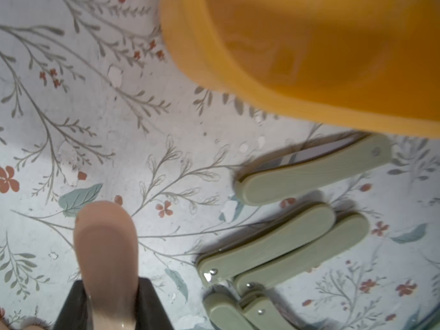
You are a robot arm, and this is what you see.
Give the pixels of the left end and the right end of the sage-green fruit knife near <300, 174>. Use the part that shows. <236, 196> and <391, 142>
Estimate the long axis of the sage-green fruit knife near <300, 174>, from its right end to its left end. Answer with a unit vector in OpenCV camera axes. x=-0.88, y=0.33, z=-0.35
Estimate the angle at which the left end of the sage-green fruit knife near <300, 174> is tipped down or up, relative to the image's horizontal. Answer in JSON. {"direction": "down", "degrees": 20}
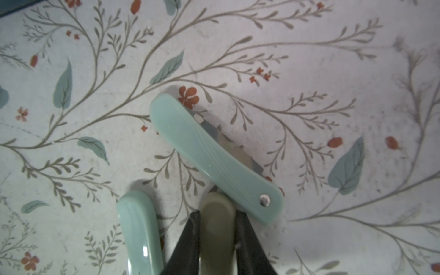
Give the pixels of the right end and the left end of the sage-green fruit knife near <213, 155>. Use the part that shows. <278, 213> and <152, 101>
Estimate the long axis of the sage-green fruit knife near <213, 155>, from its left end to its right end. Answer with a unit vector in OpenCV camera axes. x=0.78, y=0.63, z=-0.07
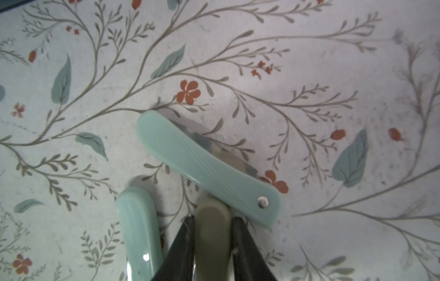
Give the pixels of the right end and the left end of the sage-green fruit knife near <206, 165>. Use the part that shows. <279, 213> and <138, 119>
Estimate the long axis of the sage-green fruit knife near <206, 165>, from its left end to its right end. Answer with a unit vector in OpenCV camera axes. x=0.86, y=0.51, z=-0.07
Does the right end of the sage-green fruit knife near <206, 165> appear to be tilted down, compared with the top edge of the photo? yes
